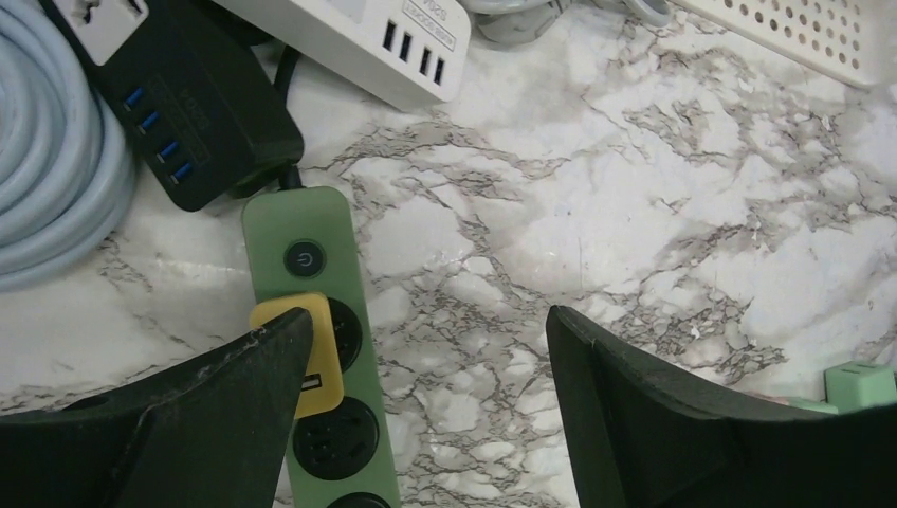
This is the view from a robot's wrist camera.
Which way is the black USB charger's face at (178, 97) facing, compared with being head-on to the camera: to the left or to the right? left
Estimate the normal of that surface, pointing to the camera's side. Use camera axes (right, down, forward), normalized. (-0.21, 0.27, -0.94)
